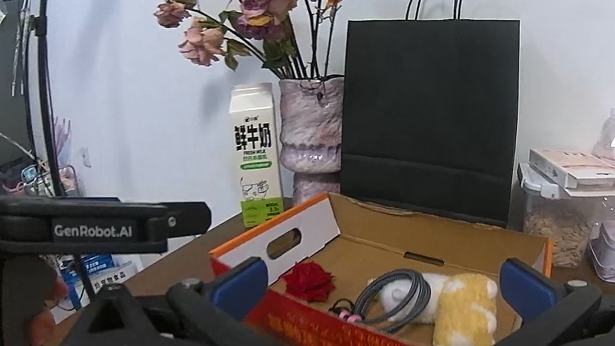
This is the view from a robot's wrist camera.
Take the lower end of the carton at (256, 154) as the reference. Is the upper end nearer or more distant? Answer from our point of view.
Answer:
nearer
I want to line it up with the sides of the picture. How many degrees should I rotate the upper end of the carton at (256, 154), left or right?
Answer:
turn it 6° right
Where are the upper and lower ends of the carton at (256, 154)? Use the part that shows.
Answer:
(251, 83) and (265, 224)
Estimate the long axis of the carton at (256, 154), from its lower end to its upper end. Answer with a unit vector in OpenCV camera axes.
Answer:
(-0.08, -0.96, -0.26)
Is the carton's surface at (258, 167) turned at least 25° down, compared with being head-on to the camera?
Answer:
no
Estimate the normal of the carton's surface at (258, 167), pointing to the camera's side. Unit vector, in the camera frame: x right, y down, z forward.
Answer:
(0.04, 0.28, -0.96)
